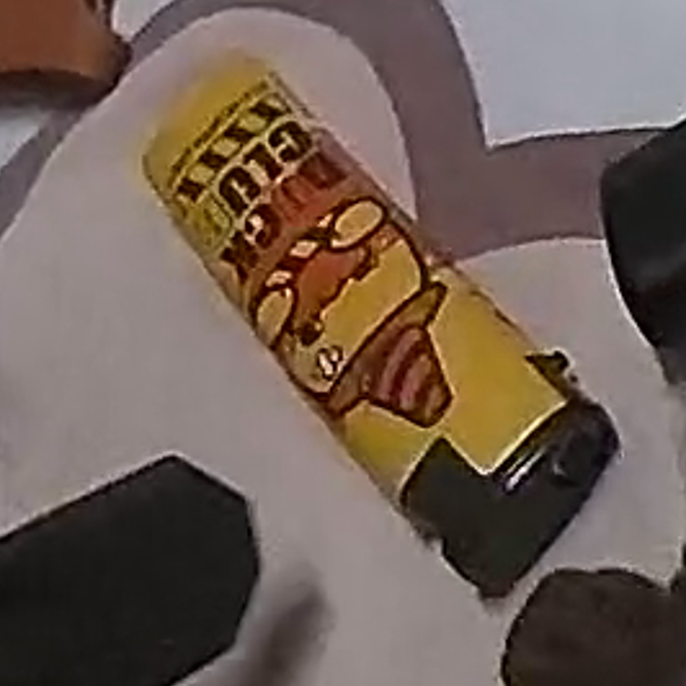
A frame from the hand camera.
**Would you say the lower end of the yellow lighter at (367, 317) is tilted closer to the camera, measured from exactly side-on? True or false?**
true

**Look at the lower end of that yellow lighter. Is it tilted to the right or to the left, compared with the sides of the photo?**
right

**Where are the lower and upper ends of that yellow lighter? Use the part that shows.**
(560, 534) and (188, 90)

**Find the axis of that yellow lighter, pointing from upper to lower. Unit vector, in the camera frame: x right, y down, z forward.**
x=0.48, y=0.53, z=-0.70

